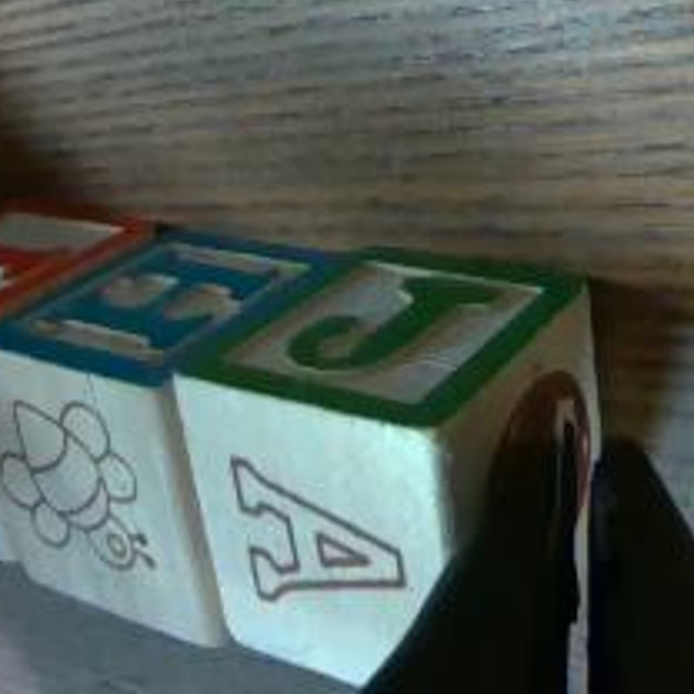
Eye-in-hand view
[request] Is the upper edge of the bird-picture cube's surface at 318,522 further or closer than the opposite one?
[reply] closer
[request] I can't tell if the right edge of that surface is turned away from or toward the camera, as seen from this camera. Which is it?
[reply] toward the camera
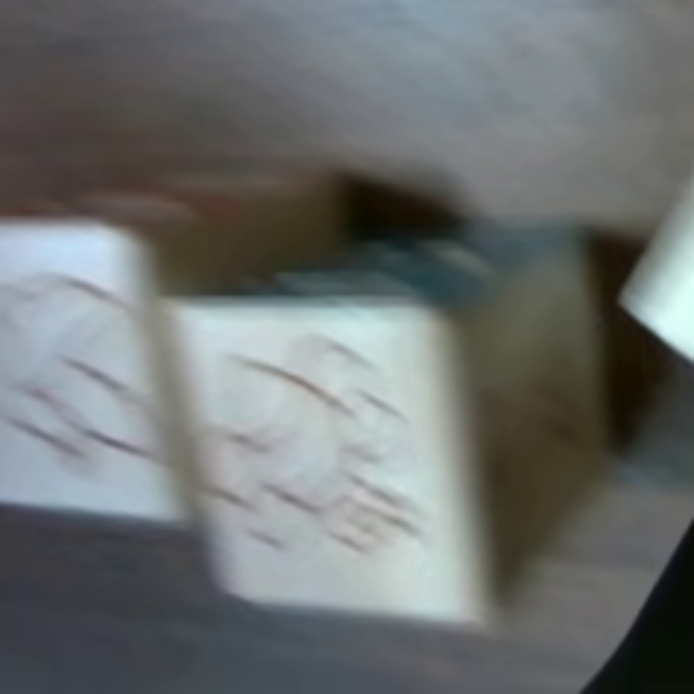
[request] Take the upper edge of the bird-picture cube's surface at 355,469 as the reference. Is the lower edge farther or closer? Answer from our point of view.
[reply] farther
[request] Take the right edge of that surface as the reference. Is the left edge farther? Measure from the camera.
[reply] yes
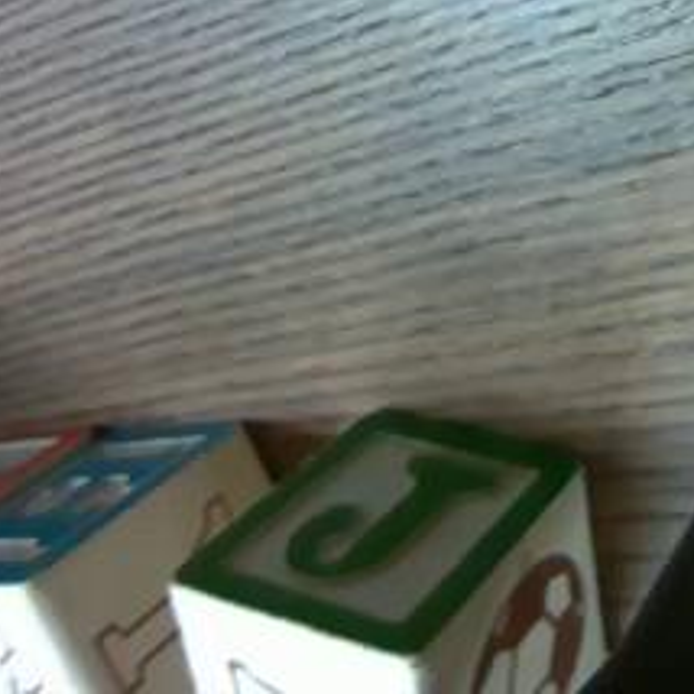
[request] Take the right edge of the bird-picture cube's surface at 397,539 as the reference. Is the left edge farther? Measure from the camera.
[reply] yes
